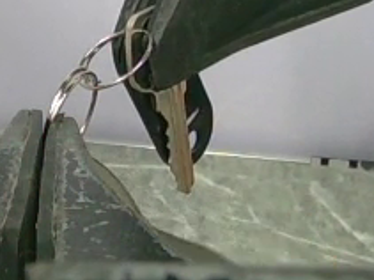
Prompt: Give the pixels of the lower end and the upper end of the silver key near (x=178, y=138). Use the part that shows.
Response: (x=187, y=193) and (x=169, y=84)

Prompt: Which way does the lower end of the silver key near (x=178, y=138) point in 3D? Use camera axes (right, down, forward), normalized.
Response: [0.12, 0.76, 0.63]

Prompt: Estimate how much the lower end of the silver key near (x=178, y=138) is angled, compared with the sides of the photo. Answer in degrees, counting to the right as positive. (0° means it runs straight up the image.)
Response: 10

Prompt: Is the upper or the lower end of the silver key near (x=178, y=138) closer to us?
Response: Upper

